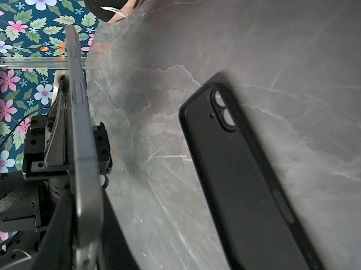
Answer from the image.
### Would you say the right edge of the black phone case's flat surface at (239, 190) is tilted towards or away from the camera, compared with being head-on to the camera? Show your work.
Normal (right, down, forward): x=-0.82, y=0.12, z=-0.56
Result: towards

